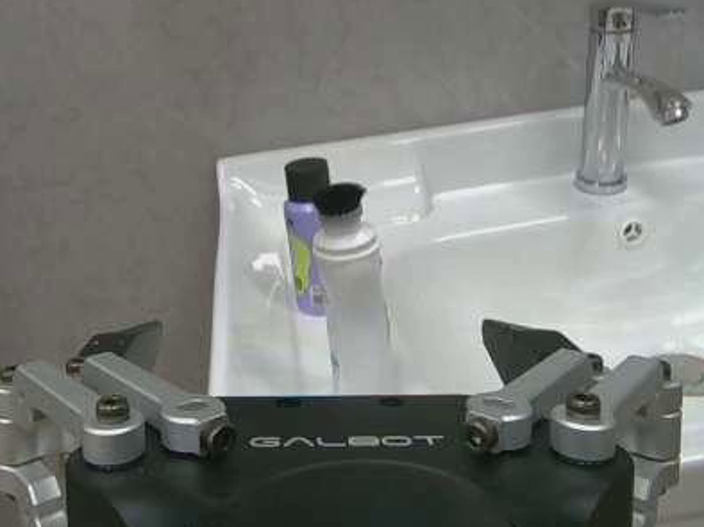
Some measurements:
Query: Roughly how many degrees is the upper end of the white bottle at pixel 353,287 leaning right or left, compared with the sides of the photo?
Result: Left by 7 deg.
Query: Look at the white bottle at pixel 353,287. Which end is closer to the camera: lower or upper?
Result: Upper.
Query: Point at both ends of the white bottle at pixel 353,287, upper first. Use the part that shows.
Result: 340,183 and 366,395
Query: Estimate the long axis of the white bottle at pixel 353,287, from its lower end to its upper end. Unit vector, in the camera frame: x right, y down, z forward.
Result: [-0.11, -0.91, -0.39]
